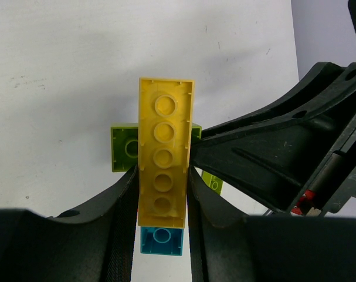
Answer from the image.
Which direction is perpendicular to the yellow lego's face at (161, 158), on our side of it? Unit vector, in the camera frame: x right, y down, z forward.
x=0.01, y=0.24, z=-0.97

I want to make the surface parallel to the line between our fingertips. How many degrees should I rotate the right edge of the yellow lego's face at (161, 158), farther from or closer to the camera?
0 degrees

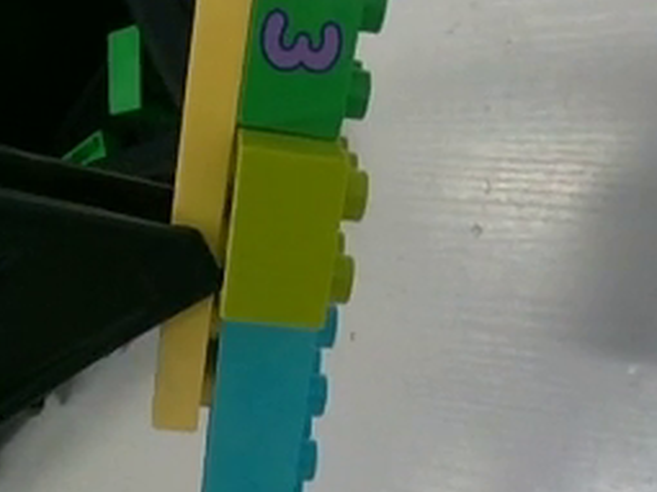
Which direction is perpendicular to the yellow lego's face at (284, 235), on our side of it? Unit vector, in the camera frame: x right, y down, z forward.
x=0.11, y=0.31, z=-0.94

